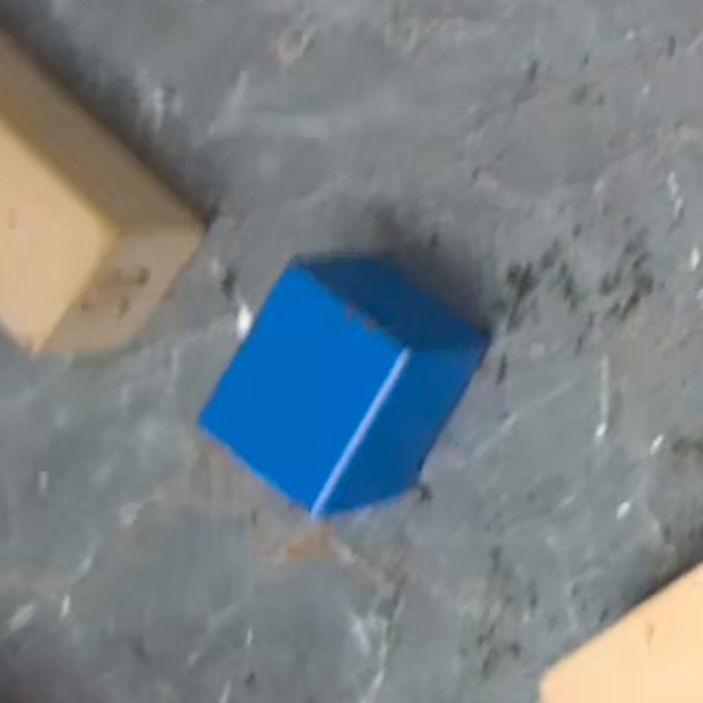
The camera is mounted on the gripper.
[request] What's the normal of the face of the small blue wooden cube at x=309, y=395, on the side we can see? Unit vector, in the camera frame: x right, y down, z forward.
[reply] [-0.77, 0.04, -0.64]
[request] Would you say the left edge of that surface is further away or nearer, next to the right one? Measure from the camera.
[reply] Further away
